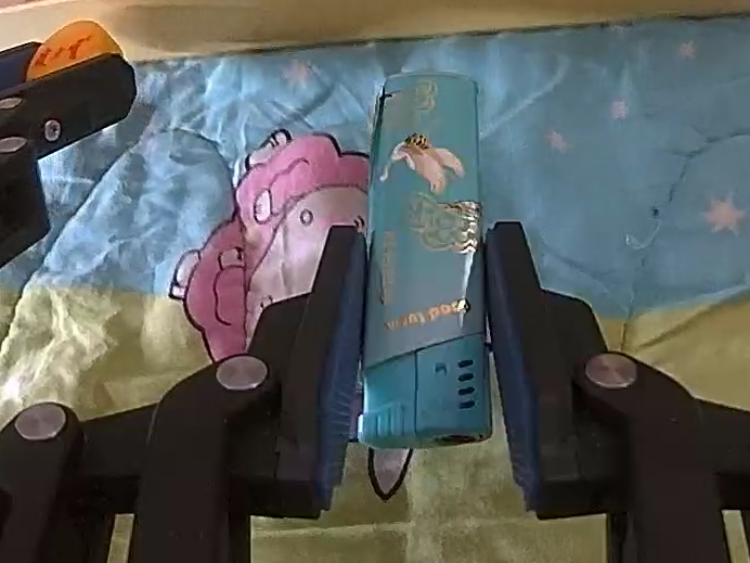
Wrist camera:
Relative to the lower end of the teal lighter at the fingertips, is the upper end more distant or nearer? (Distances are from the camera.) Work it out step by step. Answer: Ends: upper x=425, y=71; lower x=425, y=450
Axis, lower to upper (right, down, forward): x=0.04, y=-0.92, z=0.40
Result: more distant
